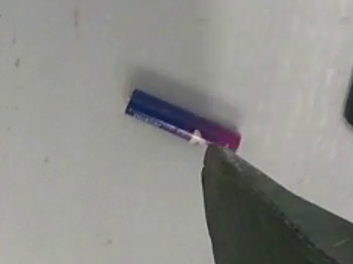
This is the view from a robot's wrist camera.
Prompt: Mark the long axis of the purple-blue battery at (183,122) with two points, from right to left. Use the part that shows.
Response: (239,143) and (128,102)

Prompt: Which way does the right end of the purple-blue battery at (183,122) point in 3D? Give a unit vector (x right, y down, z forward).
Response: x=0.93, y=0.34, z=0.13

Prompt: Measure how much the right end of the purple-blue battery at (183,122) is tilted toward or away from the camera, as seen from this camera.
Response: 8° away from the camera.

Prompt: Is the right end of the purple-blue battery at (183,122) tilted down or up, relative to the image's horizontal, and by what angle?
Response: 20° down.

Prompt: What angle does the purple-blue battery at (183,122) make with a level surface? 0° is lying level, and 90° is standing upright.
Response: 3°.

